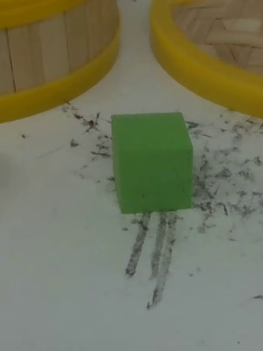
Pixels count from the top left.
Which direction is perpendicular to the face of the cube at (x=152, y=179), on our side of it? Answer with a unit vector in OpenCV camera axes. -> [0.06, 0.51, -0.86]
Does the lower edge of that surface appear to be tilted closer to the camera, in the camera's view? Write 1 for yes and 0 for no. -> 0
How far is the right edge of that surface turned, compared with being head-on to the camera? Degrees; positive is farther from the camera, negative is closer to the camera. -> 6
